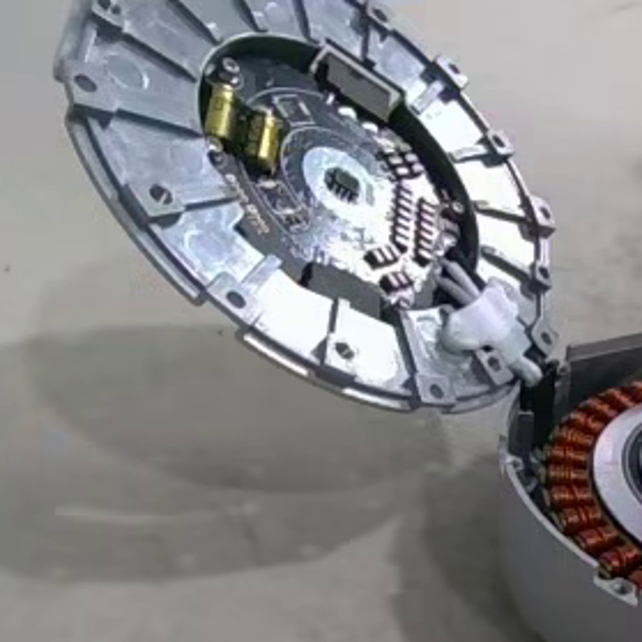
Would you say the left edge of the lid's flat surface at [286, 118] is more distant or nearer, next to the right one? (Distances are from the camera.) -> nearer
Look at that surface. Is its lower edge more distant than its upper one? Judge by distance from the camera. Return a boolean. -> false
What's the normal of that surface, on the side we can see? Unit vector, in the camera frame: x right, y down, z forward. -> (0.52, -0.57, -0.64)
